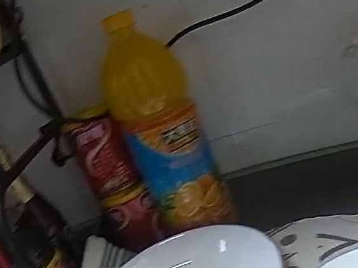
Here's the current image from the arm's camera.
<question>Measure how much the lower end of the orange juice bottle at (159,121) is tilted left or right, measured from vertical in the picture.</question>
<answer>right by 21 degrees</answer>
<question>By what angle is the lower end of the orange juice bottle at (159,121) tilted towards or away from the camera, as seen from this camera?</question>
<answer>away by 8 degrees</answer>
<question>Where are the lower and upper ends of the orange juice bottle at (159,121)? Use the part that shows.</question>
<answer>(203,232) and (118,12)</answer>
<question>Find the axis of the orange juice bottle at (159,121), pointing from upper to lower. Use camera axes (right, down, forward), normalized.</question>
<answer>[0.35, 0.92, 0.17]</answer>
